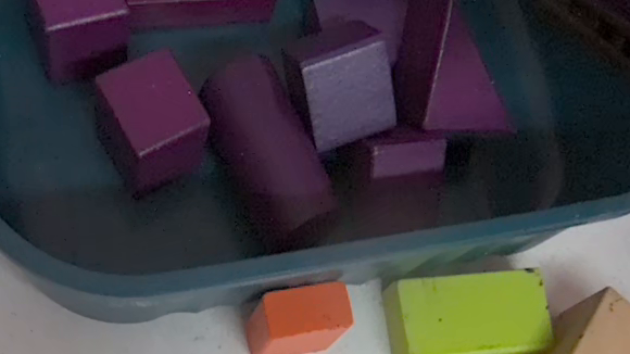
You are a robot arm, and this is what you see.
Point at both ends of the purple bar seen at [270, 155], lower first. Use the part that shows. [308, 243] and [230, 61]
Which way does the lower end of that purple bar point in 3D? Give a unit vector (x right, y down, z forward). [0.42, 0.86, -0.27]
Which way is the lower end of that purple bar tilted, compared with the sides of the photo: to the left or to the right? right
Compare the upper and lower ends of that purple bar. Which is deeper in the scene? upper
